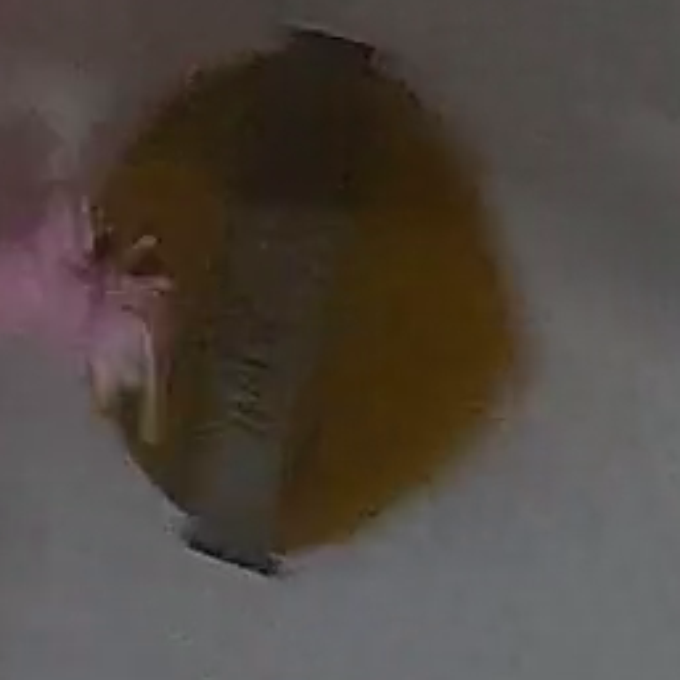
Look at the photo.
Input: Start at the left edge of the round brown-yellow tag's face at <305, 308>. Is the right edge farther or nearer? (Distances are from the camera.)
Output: Nearer
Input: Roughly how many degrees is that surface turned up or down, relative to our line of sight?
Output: 5° down
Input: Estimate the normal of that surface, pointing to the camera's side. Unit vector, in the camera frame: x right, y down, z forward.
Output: [-0.40, 0.10, -0.91]
